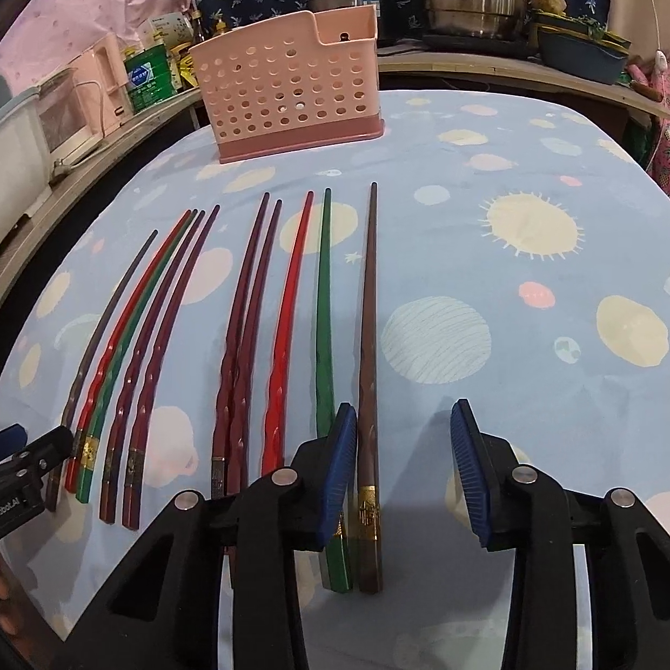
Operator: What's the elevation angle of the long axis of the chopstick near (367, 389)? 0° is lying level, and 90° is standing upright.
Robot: 0°
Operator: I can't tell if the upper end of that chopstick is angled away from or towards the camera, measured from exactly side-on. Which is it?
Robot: away from the camera
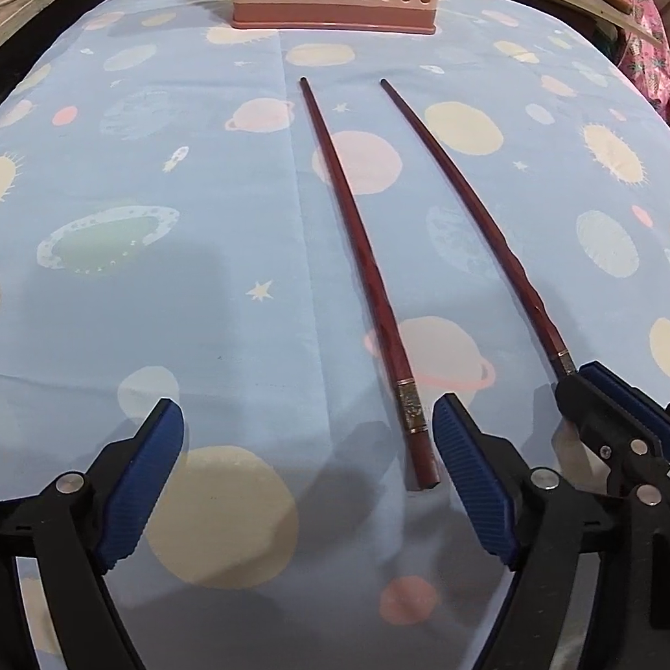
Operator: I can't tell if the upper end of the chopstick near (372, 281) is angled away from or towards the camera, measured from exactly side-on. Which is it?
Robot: away from the camera
